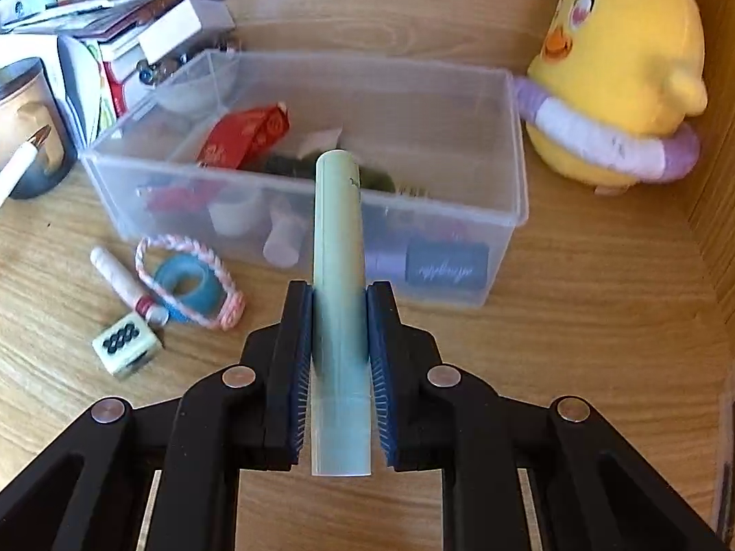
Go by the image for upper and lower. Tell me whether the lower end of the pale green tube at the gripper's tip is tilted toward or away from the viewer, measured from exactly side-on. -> Toward the viewer
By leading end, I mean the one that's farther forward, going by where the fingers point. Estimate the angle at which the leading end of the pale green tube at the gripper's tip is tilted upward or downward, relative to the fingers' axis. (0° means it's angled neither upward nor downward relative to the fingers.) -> Upward by 37°
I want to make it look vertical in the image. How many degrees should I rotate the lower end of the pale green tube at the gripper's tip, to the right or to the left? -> Turn it to the left by 1°
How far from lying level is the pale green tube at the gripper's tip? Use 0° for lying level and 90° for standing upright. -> 12°
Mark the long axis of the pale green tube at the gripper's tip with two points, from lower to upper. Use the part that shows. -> (x=341, y=475) and (x=337, y=150)
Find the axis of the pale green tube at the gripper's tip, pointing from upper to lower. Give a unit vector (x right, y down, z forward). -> x=0.05, y=0.90, z=-0.44
